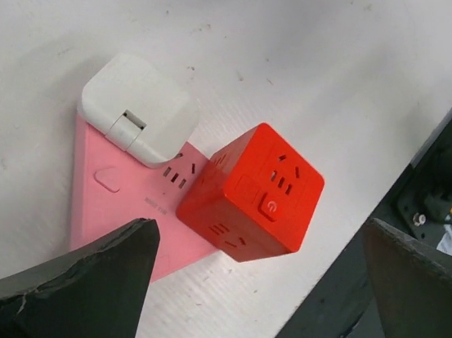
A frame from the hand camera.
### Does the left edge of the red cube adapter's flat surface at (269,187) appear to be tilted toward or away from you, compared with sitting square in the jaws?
Toward

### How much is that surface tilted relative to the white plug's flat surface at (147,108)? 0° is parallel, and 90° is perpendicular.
3°

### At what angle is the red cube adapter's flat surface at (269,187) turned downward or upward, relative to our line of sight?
14° up

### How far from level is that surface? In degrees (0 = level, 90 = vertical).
5°

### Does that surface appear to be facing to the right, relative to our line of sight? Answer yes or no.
Yes

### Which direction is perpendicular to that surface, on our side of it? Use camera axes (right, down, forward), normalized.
x=0.39, y=-0.25, z=-0.89

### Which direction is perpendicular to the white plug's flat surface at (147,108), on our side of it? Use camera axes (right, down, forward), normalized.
x=0.42, y=-0.27, z=-0.87

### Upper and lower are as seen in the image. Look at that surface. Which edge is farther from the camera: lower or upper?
Upper

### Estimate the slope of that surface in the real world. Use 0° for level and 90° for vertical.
7°

